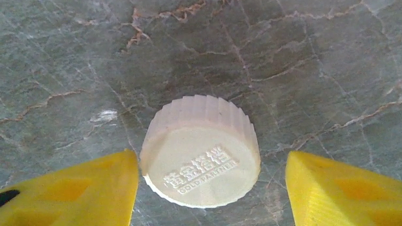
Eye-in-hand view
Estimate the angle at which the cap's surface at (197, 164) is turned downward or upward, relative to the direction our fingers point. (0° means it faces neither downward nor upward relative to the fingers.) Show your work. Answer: Normal (right, down, forward): [-0.07, 0.59, -0.80]
Fingers: [0.04, -0.59, 0.81]
Result: 0°
